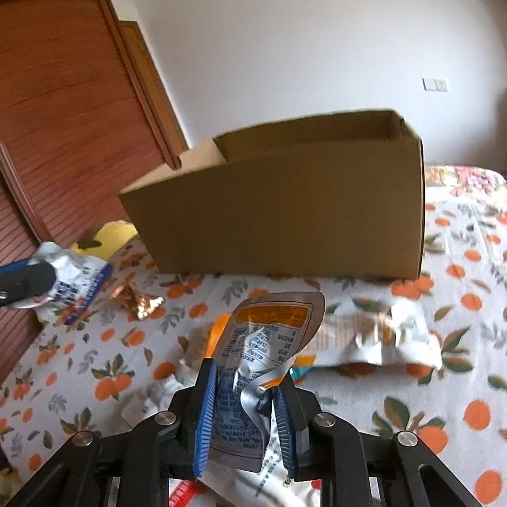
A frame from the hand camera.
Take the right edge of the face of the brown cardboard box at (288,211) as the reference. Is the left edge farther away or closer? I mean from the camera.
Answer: Farther away.
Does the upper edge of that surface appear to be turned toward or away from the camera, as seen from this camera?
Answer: Toward.
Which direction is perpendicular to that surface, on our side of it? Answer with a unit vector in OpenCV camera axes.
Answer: (-0.35, 0.61, -0.71)
